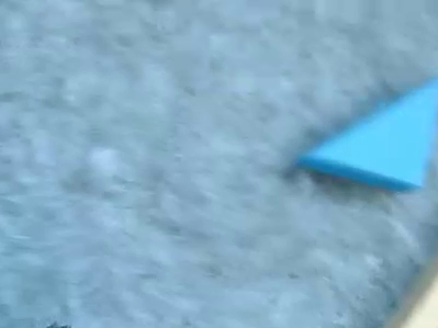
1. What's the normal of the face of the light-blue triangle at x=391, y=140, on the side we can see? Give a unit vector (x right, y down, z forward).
x=0.33, y=-0.24, z=-0.91
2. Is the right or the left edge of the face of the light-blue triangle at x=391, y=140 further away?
Right
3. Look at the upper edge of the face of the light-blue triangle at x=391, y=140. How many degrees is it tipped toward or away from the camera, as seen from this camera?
Away by 18°
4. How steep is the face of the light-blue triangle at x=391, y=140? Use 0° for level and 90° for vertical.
2°
